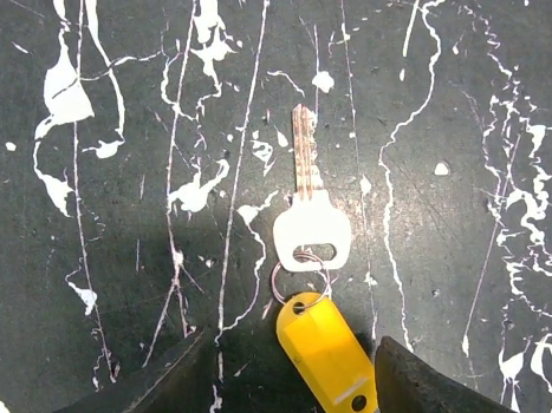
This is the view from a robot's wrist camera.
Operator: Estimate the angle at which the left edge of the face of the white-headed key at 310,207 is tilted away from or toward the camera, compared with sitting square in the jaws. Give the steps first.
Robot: Normal (right, down, forward): [0.08, -0.10, -0.99]
Line between the fingertips: [1.00, 0.00, -0.06]
Result: toward by 8 deg
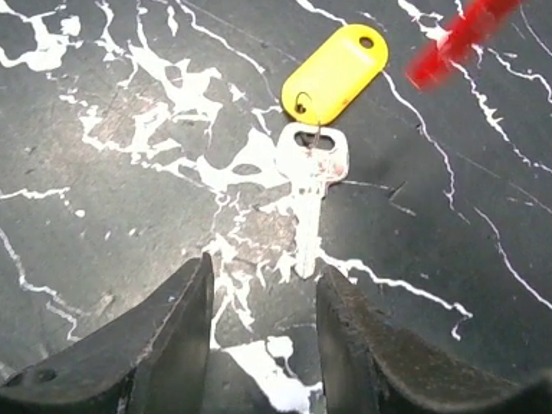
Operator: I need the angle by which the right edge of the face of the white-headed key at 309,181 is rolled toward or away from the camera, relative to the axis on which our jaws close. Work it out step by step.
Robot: Normal (right, down, forward): [0.11, -0.28, -0.96]
Line between the fingertips: [1.00, 0.00, 0.01]
Result: away by 6 deg
